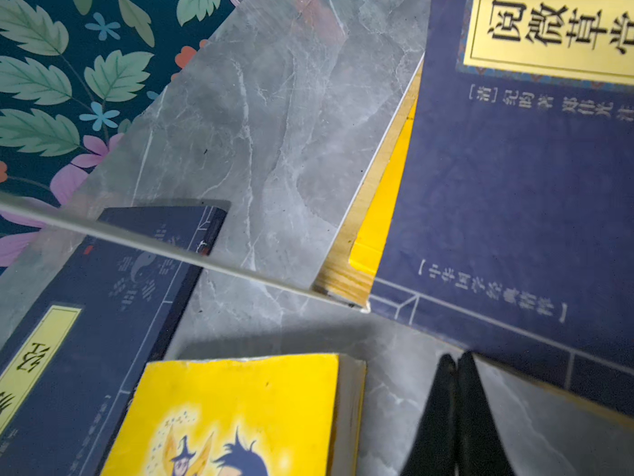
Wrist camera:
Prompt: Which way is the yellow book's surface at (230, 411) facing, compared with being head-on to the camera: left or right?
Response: left

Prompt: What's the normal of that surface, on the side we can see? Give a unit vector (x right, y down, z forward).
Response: x=-0.69, y=-0.27, z=-0.67

